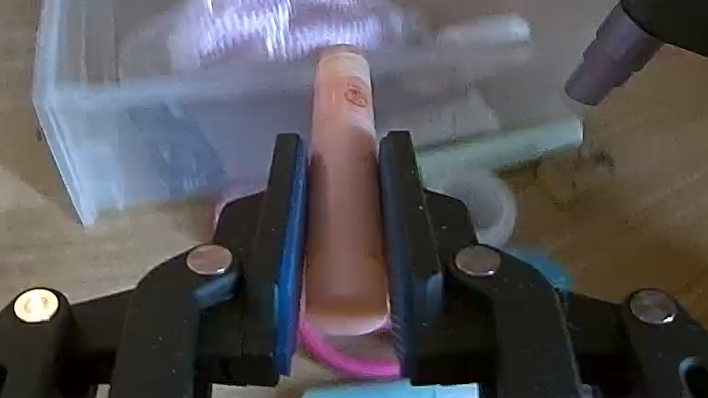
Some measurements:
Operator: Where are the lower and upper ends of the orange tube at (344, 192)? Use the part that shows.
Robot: (344, 335) and (344, 47)
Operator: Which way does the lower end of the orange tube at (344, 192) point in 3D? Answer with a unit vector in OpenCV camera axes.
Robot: [0.01, 0.82, -0.57]
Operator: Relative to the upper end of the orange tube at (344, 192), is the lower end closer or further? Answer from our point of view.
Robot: Closer
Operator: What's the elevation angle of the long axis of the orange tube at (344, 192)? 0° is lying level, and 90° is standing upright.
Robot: 4 degrees
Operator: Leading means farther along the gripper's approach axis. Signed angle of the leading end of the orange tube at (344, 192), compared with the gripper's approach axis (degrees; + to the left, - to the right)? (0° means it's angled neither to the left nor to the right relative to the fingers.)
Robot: 0
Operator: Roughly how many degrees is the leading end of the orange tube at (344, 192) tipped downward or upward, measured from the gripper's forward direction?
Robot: Up by 21 degrees
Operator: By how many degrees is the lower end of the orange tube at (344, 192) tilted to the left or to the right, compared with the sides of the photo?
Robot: 0 degrees
